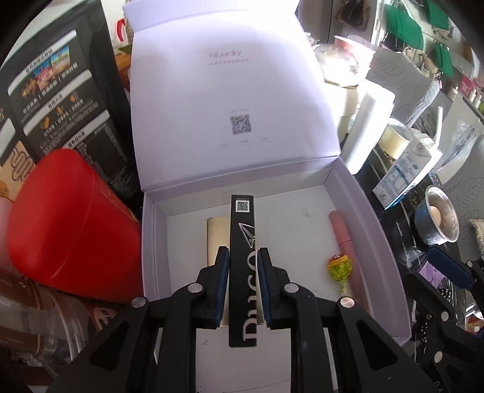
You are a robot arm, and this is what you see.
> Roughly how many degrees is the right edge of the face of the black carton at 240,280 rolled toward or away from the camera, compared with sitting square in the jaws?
3° away.
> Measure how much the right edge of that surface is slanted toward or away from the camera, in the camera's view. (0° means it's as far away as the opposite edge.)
4° away.
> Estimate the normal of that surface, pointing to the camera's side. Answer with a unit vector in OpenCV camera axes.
(0.08, -0.54, -0.84)
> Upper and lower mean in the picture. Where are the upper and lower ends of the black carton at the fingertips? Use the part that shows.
240,194 and 243,347
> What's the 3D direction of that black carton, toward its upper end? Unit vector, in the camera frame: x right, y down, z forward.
(-0.02, -0.84, 0.54)
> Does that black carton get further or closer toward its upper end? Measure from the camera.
Further.
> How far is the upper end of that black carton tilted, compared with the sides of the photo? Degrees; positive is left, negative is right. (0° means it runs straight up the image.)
1
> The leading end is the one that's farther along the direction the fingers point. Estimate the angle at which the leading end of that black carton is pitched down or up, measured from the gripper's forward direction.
44° up.
